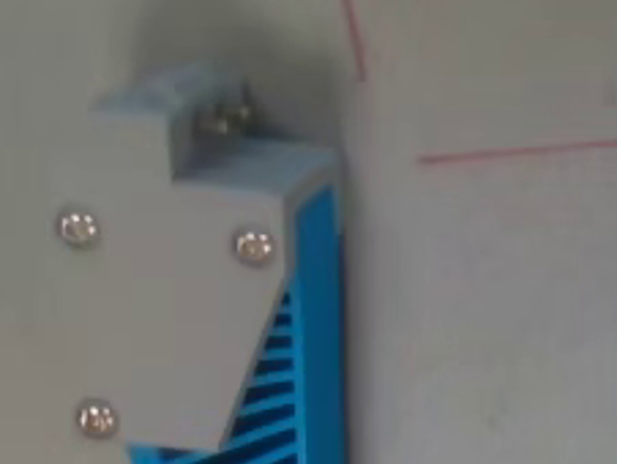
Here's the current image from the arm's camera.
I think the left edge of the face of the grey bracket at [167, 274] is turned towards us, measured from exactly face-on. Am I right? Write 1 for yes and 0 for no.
0
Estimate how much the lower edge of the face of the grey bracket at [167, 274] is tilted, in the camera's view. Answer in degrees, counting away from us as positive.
19
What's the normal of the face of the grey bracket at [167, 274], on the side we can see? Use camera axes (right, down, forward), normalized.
(-0.21, 0.28, -0.94)
